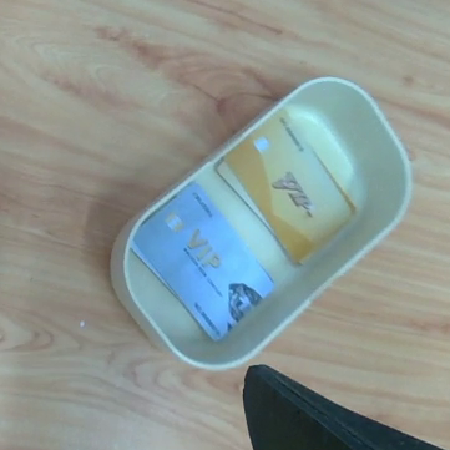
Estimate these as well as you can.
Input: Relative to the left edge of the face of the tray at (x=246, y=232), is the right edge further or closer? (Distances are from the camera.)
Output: Further
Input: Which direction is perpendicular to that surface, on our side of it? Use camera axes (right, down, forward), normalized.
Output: (0.44, -0.10, -0.89)
